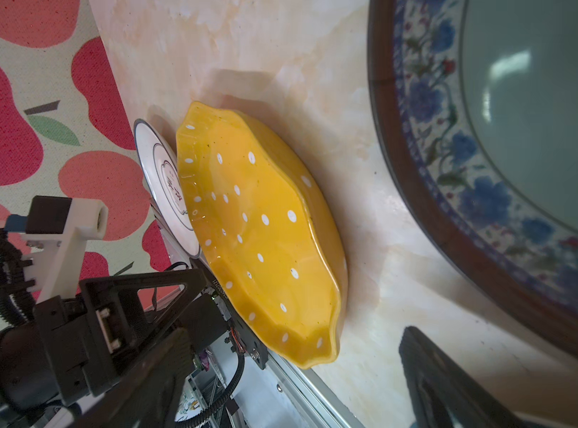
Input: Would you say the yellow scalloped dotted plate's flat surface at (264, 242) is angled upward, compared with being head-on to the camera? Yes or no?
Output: No.
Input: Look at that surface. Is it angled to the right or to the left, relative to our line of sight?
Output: To the left.
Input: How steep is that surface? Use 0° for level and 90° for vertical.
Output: 1°.
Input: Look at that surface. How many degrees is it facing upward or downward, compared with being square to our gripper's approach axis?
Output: 5° downward.
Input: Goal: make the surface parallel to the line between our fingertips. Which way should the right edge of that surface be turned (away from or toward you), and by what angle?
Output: Turn it 45° away from me.
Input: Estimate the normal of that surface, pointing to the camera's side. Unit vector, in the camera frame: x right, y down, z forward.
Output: (-0.71, 0.39, -0.58)
